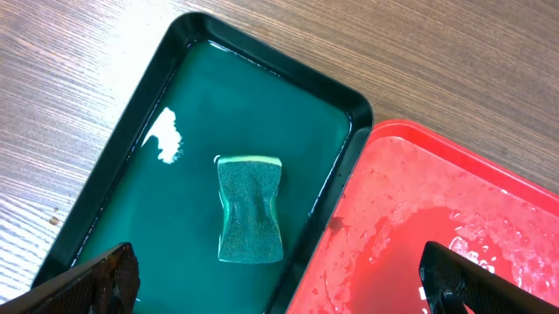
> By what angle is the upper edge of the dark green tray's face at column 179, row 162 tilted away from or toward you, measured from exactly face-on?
away by 1 degree
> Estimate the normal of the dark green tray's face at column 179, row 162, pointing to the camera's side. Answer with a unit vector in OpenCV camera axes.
[0.10, -0.04, -0.99]
